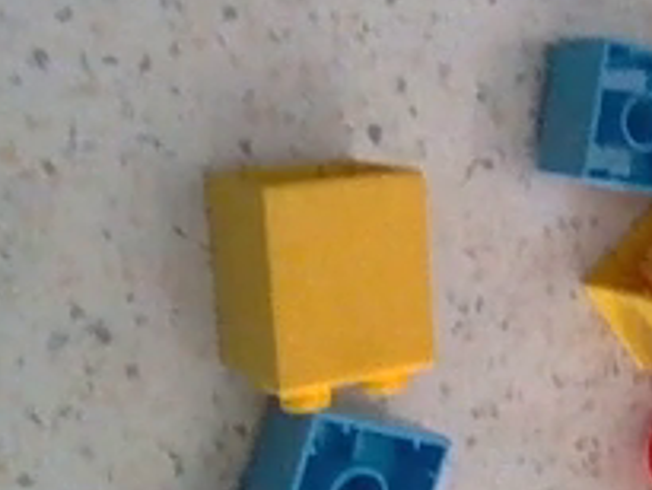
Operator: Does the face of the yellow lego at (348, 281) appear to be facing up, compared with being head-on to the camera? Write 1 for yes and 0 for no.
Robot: 0
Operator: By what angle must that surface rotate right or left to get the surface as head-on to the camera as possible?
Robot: Turn it 24 deg left.
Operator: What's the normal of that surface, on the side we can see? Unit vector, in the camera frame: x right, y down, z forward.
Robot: x=0.38, y=0.11, z=-0.92
